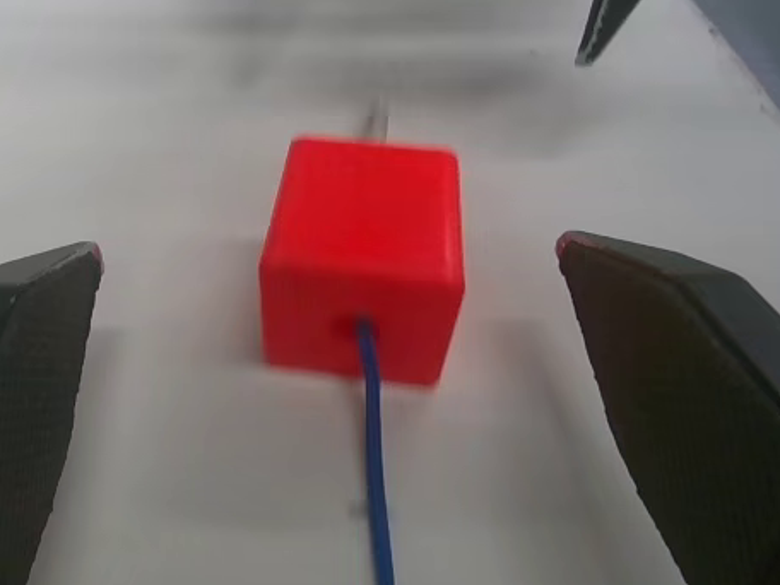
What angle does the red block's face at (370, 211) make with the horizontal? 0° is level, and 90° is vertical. 2 deg
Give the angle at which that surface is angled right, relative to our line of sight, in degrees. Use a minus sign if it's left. 5
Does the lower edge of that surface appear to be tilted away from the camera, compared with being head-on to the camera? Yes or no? no
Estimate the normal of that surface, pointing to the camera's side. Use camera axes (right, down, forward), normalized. [0.09, -0.58, -0.81]
